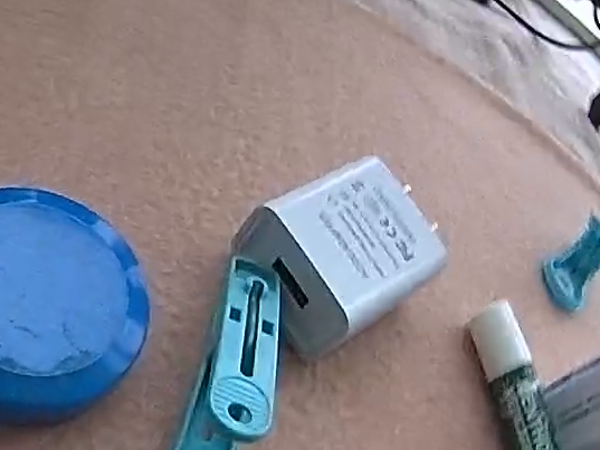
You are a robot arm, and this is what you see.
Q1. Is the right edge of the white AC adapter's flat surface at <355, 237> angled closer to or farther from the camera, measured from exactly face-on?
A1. farther

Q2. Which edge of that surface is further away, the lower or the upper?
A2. upper

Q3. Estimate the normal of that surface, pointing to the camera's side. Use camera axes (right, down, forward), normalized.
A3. x=0.48, y=-0.54, z=-0.69

